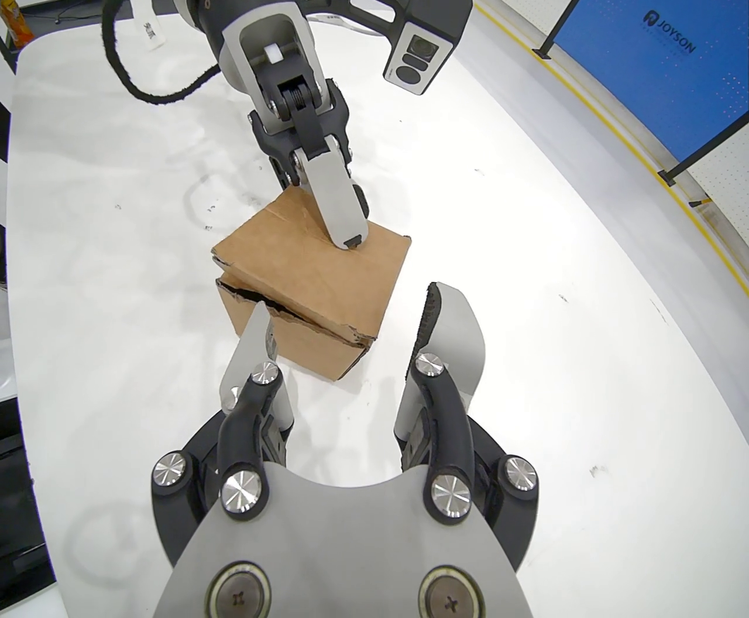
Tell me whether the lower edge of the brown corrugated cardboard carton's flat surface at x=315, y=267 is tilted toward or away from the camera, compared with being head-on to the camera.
toward
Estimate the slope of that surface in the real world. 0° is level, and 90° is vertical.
9°
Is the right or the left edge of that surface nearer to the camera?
left
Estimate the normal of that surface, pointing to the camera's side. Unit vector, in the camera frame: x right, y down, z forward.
x=0.32, y=-0.49, z=-0.81
